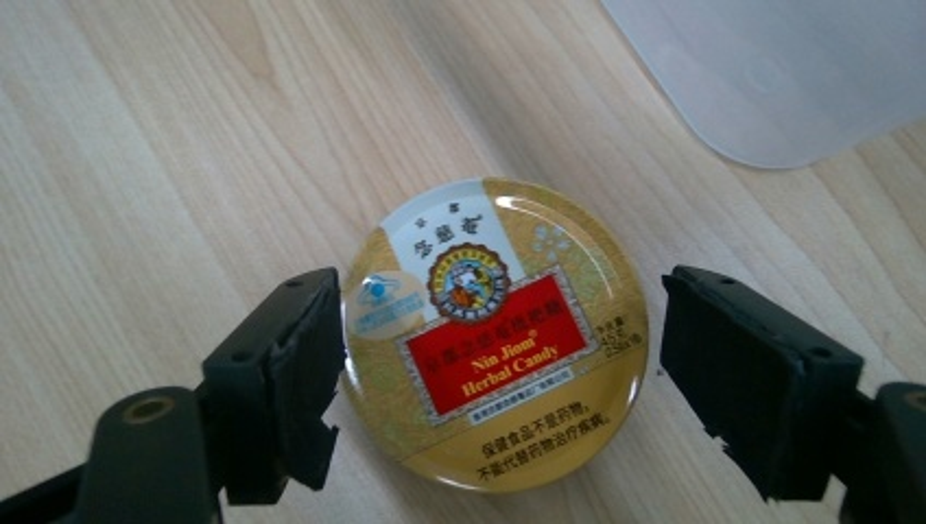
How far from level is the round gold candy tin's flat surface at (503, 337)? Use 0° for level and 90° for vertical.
1 deg

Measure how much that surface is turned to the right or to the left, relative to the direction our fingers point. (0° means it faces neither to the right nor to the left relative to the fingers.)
left by 2 deg

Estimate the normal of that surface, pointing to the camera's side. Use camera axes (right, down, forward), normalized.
[-0.02, -0.11, -0.99]

